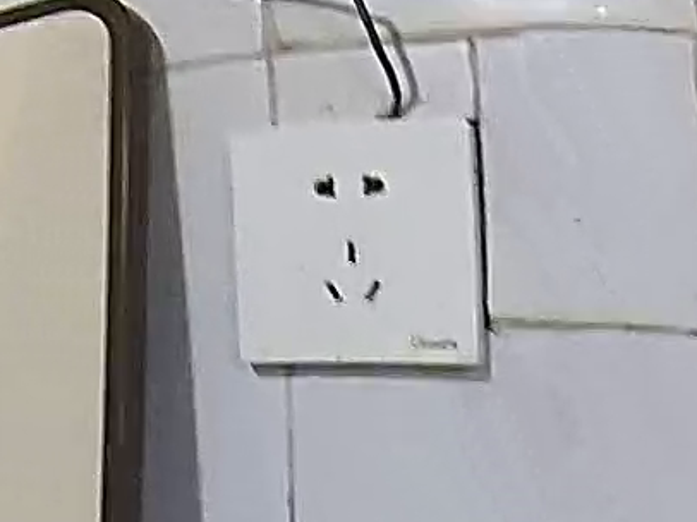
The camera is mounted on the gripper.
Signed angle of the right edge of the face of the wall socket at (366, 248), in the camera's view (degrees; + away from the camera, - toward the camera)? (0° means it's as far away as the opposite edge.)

-20

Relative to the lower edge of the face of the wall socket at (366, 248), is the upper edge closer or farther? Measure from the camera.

farther

